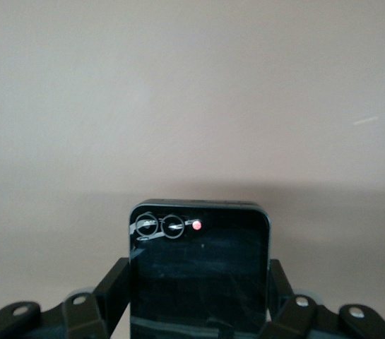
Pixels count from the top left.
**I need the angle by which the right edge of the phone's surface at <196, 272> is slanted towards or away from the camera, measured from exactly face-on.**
towards by 6 degrees

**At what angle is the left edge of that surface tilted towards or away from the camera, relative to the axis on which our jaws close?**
away by 1 degree

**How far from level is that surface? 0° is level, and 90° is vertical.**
4 degrees

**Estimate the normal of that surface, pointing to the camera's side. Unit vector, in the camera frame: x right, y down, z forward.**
x=-0.11, y=0.03, z=-0.99

